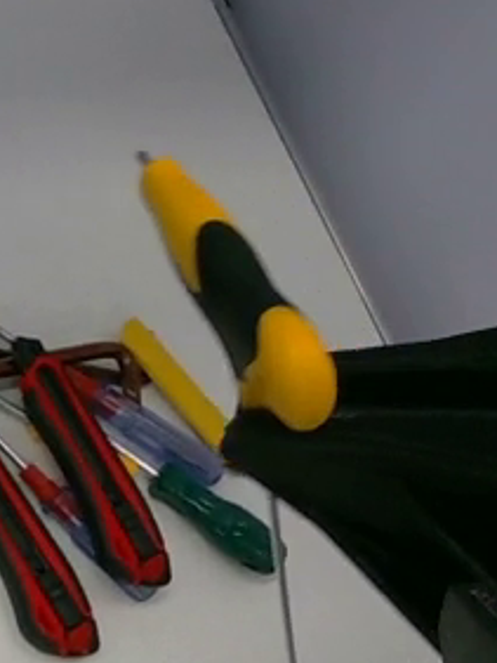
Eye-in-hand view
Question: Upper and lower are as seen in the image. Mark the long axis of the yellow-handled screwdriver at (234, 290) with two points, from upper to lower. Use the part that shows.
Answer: (142, 150) and (322, 424)

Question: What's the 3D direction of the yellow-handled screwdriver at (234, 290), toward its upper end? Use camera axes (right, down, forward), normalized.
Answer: (-0.43, -0.66, 0.62)

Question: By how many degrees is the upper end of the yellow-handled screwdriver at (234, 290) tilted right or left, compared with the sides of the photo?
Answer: 33° left

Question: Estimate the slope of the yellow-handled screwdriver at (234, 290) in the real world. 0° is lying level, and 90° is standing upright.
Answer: 24°

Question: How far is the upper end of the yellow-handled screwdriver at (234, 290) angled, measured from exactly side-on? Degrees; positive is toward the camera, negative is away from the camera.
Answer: -42

